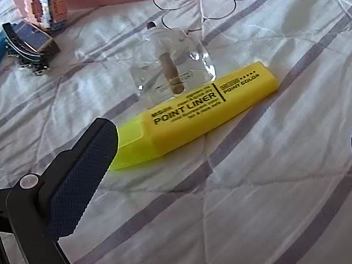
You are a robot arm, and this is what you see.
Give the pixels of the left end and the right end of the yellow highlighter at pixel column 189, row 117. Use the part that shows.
column 104, row 158 and column 272, row 72
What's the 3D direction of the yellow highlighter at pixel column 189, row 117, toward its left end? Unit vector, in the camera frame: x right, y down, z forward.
(-0.89, 0.46, 0.00)
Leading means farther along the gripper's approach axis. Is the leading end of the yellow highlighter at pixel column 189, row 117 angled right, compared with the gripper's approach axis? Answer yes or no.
Yes
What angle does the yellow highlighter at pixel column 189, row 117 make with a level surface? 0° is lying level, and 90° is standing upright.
0°
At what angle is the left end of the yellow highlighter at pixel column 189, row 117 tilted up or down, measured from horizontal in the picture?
27° down
